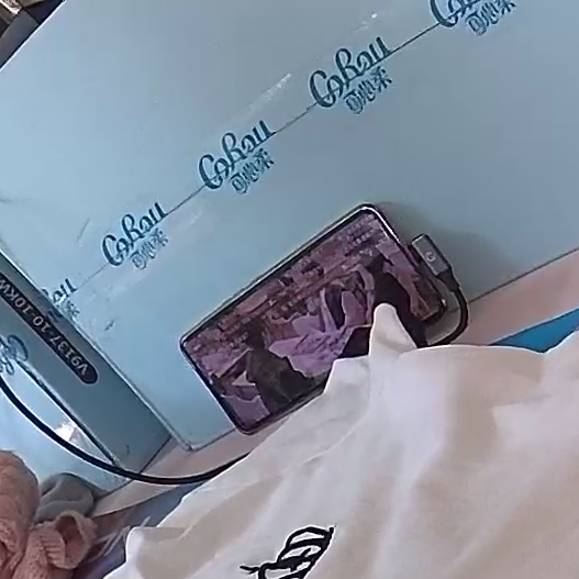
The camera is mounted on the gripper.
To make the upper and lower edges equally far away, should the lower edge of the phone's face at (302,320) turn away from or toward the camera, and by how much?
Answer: Turn it toward the camera by 10°.
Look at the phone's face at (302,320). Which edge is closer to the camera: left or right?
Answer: The right edge.
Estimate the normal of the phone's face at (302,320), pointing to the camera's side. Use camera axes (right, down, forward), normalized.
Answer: x=-0.34, y=0.14, z=-0.93
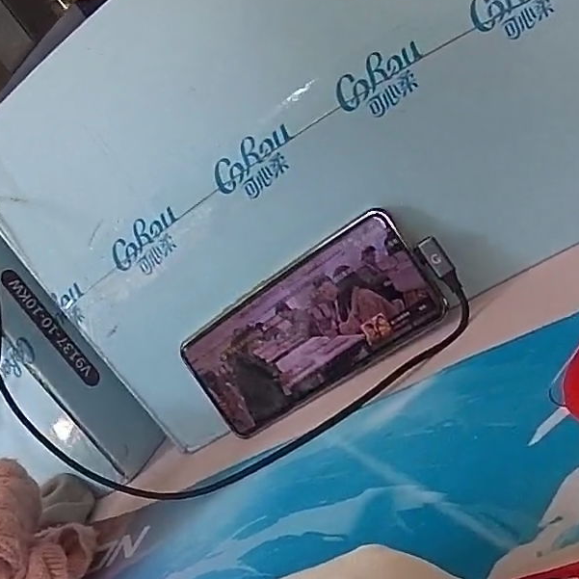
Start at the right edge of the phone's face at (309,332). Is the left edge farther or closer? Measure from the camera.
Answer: Farther.
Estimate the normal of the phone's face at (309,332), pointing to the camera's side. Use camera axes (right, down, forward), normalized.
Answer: x=-0.32, y=0.15, z=-0.93
